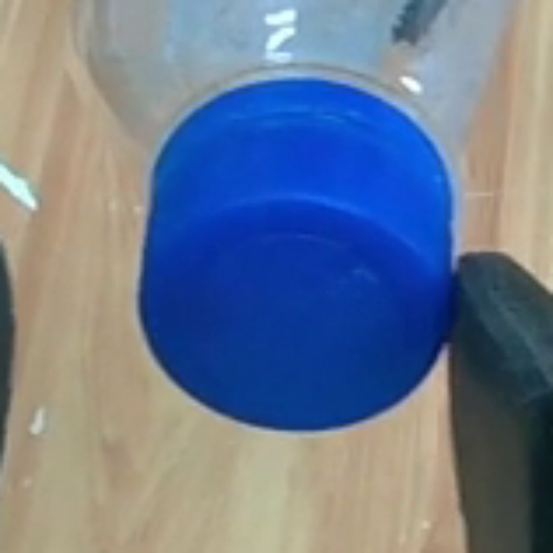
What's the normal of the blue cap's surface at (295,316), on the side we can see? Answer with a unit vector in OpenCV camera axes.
[-0.04, 0.57, -0.82]
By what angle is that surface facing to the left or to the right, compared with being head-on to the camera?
to the left by 2 deg
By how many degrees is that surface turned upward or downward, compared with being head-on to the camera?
downward by 36 deg
